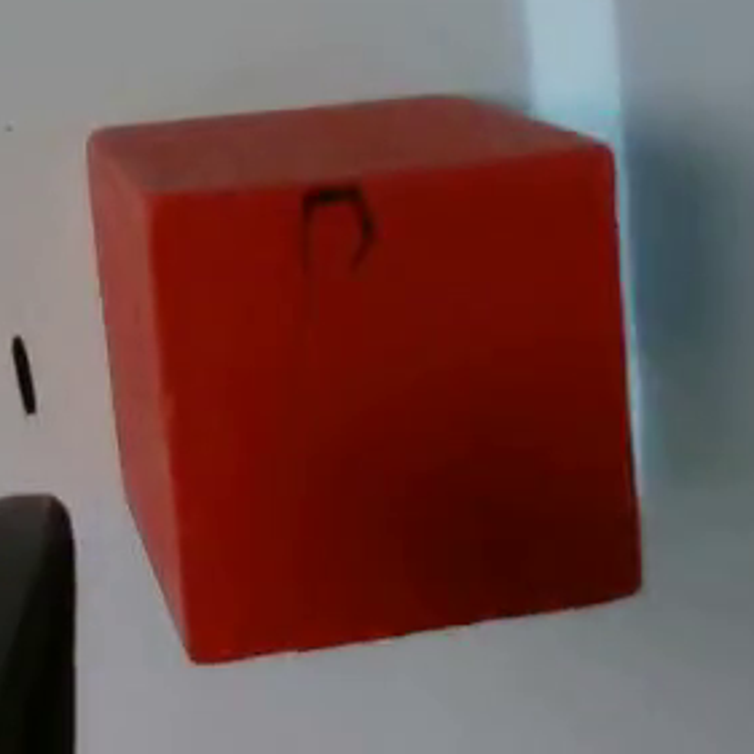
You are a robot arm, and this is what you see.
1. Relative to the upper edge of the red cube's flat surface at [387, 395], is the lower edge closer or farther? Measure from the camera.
Farther.
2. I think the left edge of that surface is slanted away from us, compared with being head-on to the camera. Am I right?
No.
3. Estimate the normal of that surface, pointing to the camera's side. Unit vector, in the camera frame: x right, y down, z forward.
[0.28, 0.23, -0.93]
